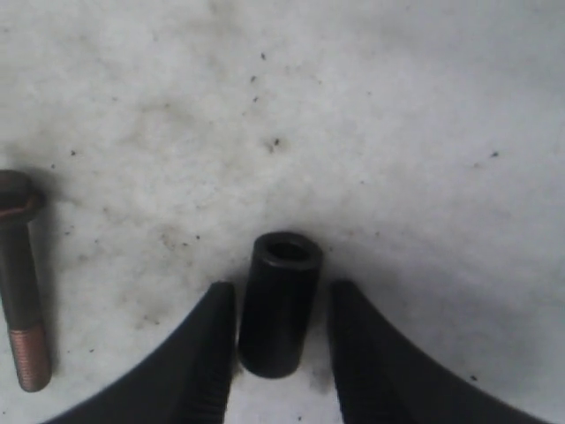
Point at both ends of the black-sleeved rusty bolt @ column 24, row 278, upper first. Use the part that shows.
column 18, row 170 and column 30, row 392
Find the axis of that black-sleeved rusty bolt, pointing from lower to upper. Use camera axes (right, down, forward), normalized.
x=0.21, y=-0.86, z=-0.46
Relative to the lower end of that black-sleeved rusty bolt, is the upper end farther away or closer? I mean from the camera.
closer
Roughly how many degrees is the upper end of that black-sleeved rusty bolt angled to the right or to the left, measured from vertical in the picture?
left by 3°
